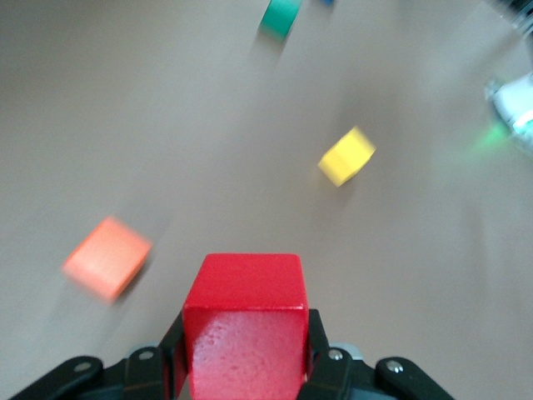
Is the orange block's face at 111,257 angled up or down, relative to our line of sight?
Up.

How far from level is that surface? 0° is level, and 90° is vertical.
4°.

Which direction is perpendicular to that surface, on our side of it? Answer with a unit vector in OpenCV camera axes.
x=0.43, y=-0.34, z=-0.84

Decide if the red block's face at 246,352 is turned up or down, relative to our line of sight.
Down.

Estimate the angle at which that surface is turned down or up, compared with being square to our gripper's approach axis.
Down by 8°.

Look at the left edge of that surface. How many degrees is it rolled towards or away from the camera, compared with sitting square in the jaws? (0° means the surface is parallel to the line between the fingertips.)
Away by 1°.

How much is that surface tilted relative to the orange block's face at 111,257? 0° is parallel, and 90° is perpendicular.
43°.

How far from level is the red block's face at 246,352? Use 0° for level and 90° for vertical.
45°.

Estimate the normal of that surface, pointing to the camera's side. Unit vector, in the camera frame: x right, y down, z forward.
x=-0.03, y=0.21, z=-0.98

